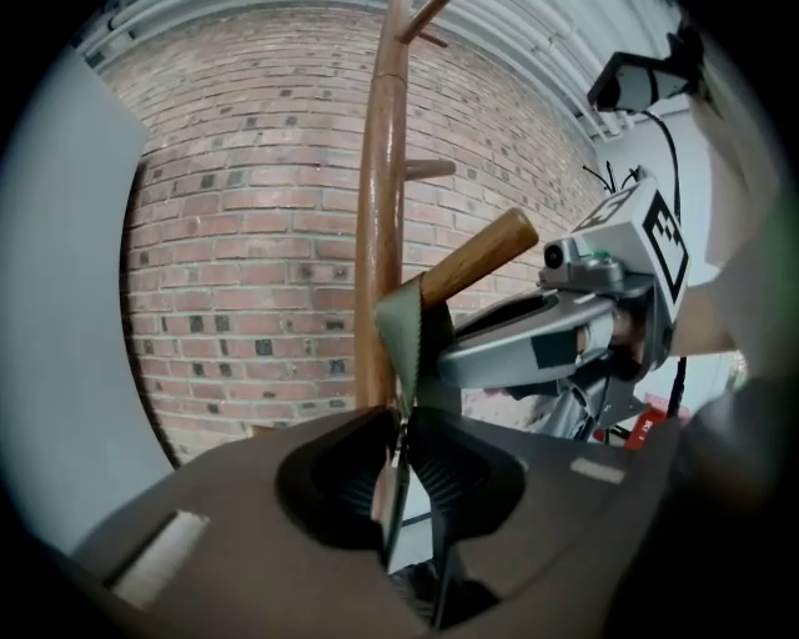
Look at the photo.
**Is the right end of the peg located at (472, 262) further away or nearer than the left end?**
Nearer.

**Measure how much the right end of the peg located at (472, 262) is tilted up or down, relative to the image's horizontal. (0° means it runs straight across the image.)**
Up by 34 degrees.

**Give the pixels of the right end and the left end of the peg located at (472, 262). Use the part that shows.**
(531, 222) and (419, 299)

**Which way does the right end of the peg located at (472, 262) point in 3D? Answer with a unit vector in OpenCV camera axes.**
(0.63, -0.42, -0.65)

